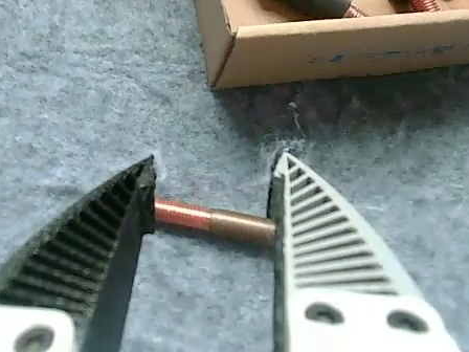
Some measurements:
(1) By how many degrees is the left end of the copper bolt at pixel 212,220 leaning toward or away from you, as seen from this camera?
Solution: 4° toward
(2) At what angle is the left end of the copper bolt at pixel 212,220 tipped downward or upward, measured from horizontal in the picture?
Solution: 11° up
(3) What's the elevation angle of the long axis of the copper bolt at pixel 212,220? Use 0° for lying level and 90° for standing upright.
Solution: 4°
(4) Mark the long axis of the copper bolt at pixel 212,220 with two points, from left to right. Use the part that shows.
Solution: 153,209 and 274,233
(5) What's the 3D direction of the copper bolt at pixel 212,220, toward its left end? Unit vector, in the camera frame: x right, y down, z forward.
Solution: [-0.98, -0.18, -0.09]
